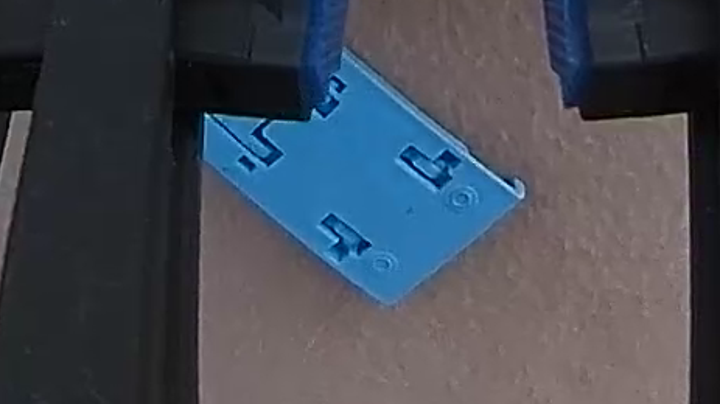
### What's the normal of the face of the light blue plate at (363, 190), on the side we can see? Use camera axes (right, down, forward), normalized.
x=-0.16, y=0.43, z=-0.89

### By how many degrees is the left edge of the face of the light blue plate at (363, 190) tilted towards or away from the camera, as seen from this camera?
Away by 10 degrees.

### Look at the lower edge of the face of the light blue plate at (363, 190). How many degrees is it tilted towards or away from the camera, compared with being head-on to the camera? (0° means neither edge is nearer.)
Away by 25 degrees.

